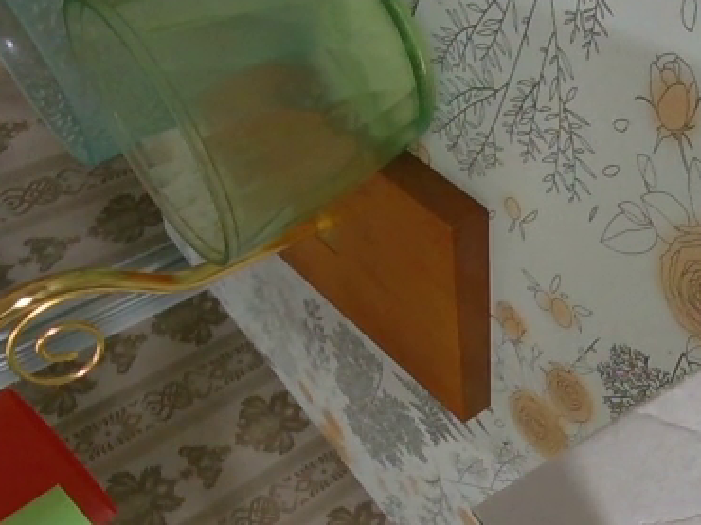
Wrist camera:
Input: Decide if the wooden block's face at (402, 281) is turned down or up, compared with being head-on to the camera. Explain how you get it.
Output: Normal (right, down, forward): (-0.82, 0.45, -0.36)
Result: down
